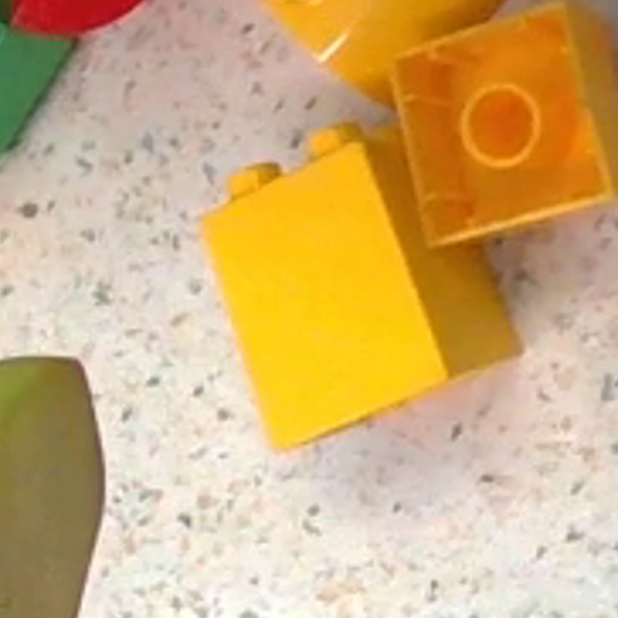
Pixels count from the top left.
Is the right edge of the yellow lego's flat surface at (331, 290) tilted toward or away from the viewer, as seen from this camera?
toward
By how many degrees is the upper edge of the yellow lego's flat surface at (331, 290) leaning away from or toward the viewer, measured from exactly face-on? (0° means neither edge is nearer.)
toward by 4 deg
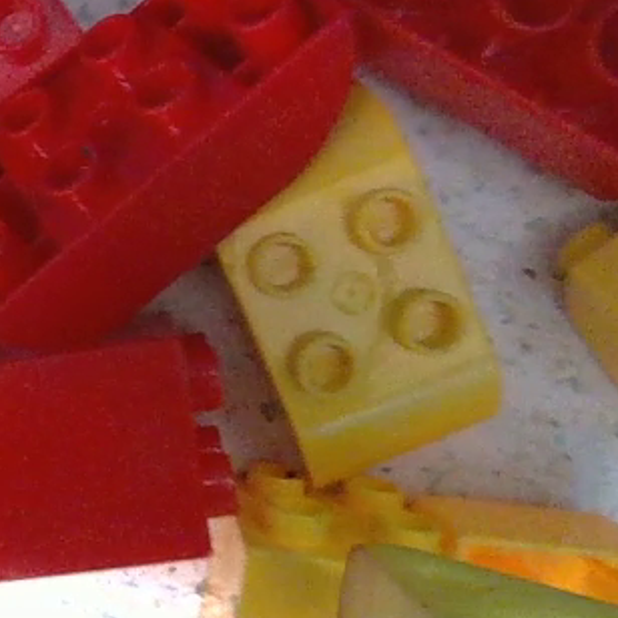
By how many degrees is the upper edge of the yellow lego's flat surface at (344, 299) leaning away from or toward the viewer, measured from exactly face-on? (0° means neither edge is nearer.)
toward by 5 deg
